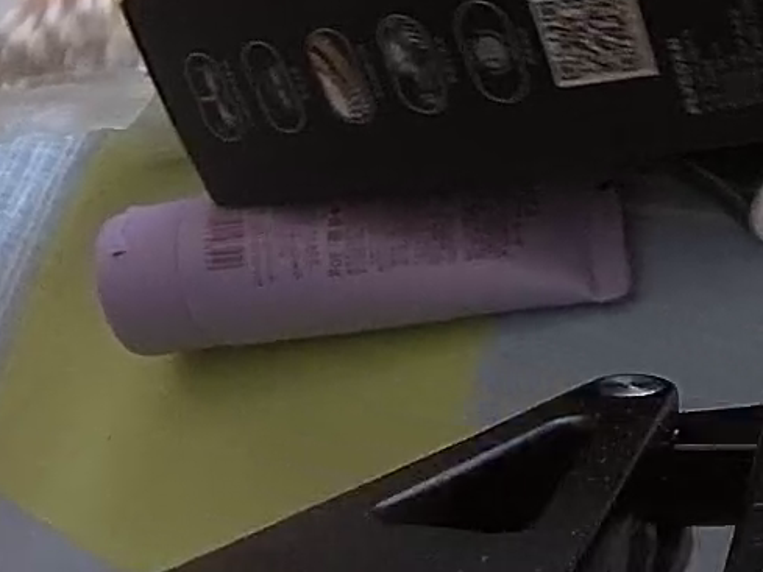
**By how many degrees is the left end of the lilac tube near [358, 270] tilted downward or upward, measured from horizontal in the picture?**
6° down

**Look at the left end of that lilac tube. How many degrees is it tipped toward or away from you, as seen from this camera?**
23° away

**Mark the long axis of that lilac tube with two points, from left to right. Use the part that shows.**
[97, 293] and [625, 239]

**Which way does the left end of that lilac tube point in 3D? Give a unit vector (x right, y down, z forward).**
[-0.93, 0.11, 0.36]

